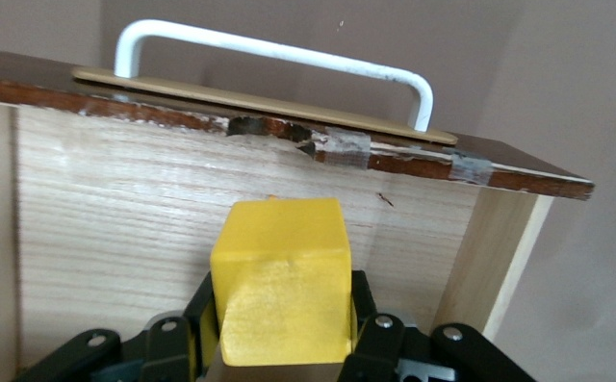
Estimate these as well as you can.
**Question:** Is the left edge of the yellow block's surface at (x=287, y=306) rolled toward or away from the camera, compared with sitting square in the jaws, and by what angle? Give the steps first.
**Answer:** Normal (right, down, forward): (0.00, 0.32, -0.95)
Line between the fingertips: (1.00, -0.01, 0.00)
Result: 0 degrees.

